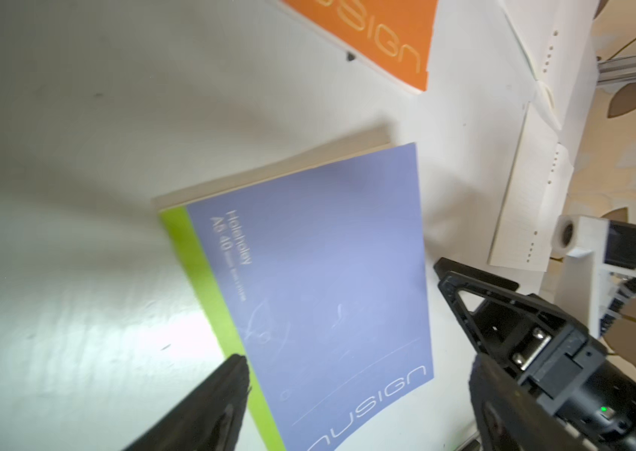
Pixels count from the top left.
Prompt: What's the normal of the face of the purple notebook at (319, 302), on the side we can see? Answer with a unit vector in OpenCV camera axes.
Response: x=0.49, y=0.20, z=-0.85

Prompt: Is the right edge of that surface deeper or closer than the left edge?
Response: deeper

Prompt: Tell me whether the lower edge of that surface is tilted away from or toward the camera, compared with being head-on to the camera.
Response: away from the camera

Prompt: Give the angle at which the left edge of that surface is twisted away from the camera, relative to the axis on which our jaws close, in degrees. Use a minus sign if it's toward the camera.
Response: -39

